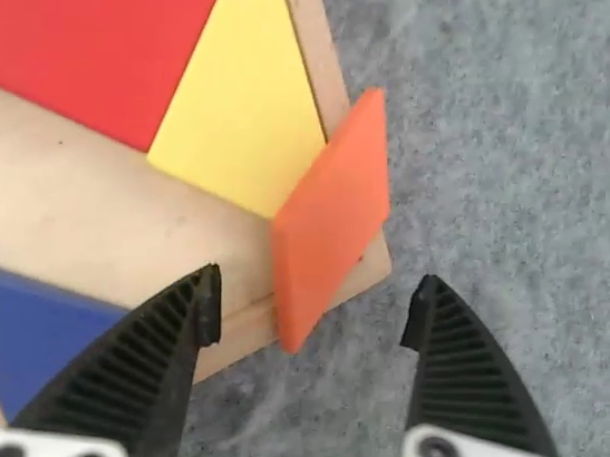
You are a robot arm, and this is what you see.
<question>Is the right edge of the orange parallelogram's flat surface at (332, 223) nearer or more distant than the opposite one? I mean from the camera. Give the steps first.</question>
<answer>Normal (right, down, forward): (0.64, 0.22, -0.74)
Result: More distant.</answer>
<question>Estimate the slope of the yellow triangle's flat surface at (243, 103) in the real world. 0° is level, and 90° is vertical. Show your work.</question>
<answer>Normal (right, down, forward): (0.53, 0.20, -0.82)
Up: (0.52, 0.18, -0.84)
Result: 2°.</answer>
